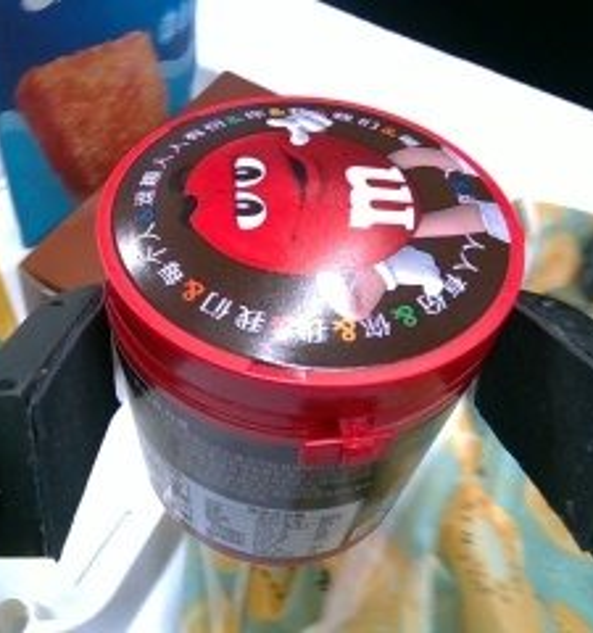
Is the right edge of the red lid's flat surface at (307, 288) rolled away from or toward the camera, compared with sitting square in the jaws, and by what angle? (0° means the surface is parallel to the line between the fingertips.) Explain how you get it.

Normal (right, down, forward): x=0.12, y=-0.55, z=-0.82
Line between the fingertips: x=1.00, y=0.00, z=0.10
Result: away from the camera by 2°

